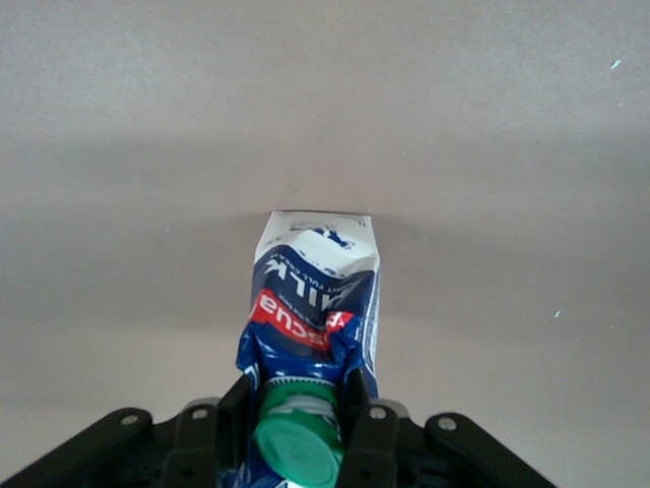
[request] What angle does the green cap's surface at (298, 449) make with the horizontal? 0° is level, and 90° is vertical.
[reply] 9 degrees
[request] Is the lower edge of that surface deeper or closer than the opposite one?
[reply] deeper
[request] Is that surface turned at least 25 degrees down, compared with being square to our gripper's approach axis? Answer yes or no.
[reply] no
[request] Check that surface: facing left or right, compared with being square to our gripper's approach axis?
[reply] left
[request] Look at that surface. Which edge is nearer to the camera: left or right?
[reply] right
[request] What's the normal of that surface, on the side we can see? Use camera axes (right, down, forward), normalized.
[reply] [-0.23, 0.31, -0.92]
